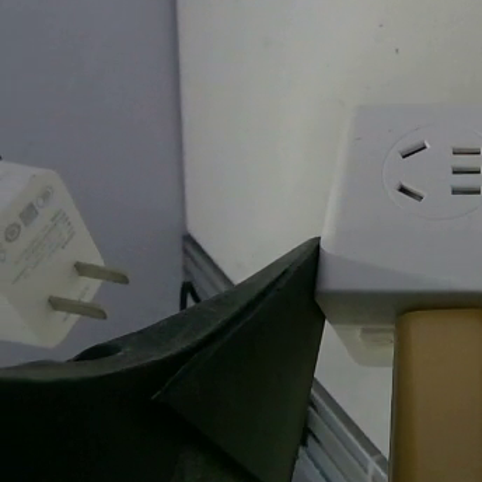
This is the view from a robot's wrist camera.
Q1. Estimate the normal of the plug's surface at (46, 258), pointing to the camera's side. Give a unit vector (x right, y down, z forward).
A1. [0.92, 0.15, -0.37]

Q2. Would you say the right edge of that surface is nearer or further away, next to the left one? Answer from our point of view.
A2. further away

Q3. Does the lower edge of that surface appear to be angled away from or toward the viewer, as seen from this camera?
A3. away from the viewer

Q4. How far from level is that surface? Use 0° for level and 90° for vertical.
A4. 42°

